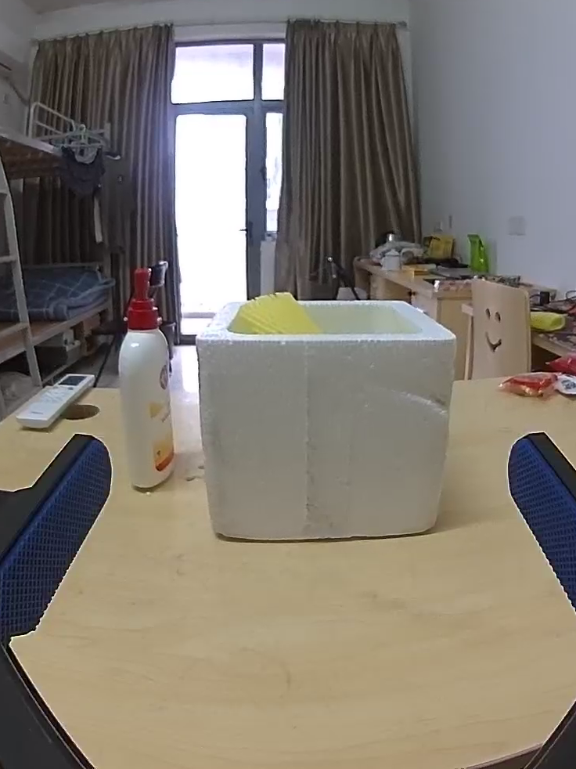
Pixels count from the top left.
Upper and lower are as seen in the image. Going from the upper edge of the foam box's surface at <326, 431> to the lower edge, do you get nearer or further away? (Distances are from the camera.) Further away.
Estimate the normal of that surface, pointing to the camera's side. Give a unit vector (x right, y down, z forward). [0.00, 0.33, -0.95]
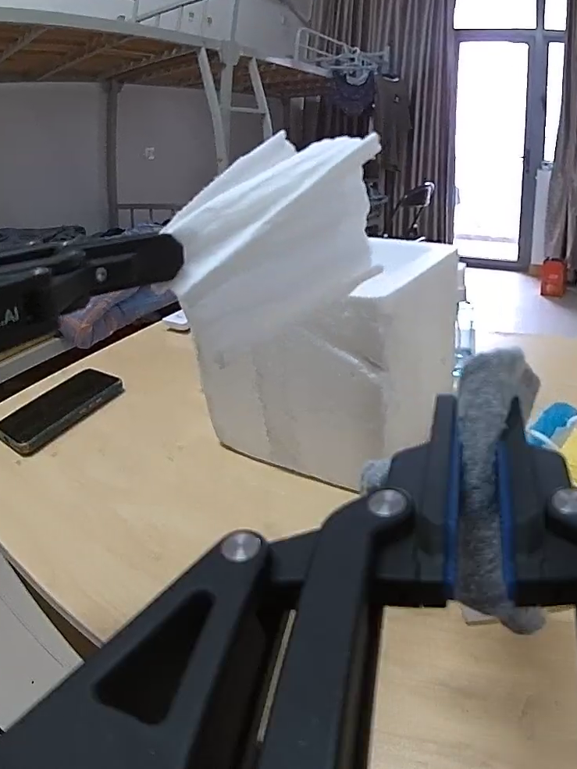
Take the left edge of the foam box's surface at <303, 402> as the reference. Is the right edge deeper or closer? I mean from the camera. Closer.
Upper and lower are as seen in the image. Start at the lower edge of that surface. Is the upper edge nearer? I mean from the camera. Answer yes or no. Yes.
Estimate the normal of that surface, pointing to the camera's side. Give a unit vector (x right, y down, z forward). [-0.56, 0.44, -0.70]
